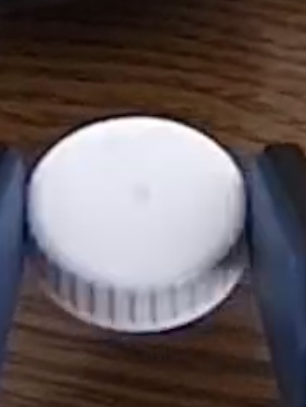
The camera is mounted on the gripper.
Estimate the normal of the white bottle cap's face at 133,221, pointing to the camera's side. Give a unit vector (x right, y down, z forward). [0.02, -0.45, -0.89]
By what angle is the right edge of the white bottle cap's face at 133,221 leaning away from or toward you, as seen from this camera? 1° away
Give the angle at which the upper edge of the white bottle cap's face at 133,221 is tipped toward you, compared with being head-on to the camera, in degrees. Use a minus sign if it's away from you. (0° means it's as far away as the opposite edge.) -26
